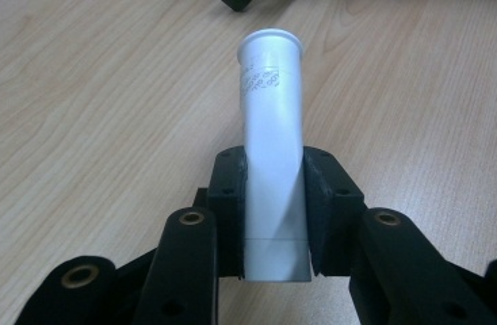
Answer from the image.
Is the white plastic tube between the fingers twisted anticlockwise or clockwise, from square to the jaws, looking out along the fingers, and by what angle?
0°.
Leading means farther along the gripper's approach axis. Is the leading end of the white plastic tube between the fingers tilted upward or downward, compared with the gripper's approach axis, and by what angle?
57° up.
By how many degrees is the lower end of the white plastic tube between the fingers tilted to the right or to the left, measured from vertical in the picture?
2° right.
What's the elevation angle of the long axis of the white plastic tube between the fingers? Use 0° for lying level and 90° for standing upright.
13°.
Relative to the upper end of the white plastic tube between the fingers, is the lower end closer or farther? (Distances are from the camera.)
Closer.
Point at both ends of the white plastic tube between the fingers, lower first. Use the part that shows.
277,281 and 270,28
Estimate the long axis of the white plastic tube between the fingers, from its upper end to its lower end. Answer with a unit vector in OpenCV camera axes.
x=0.00, y=0.97, z=-0.25
